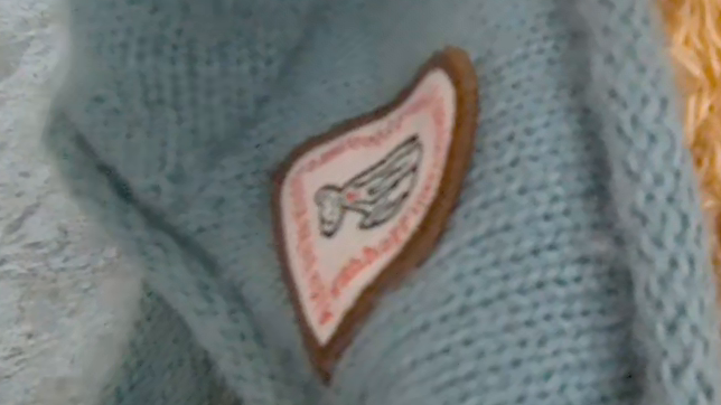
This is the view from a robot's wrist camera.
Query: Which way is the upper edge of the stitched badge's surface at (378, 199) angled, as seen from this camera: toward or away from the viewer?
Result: away
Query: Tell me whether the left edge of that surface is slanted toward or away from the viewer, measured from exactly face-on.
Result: away
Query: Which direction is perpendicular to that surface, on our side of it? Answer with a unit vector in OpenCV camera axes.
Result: (-0.79, -0.31, -0.53)
